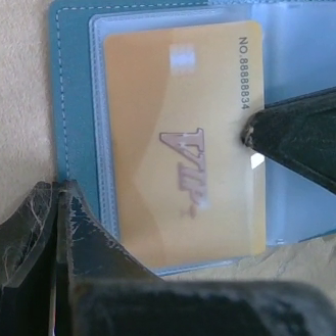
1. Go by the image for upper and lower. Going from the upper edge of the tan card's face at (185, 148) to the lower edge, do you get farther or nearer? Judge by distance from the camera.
farther
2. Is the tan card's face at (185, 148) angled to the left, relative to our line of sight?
no
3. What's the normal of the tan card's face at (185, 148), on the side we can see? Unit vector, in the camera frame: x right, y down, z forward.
x=0.30, y=0.27, z=-0.91
